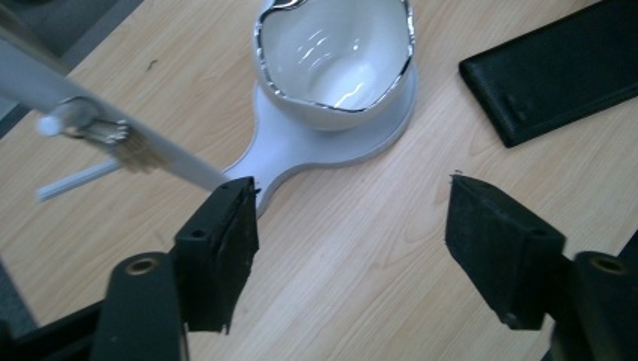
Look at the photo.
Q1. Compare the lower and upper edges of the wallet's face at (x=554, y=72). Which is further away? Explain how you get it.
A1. Normal (right, down, forward): [-0.19, -0.27, -0.94]
Result: Upper

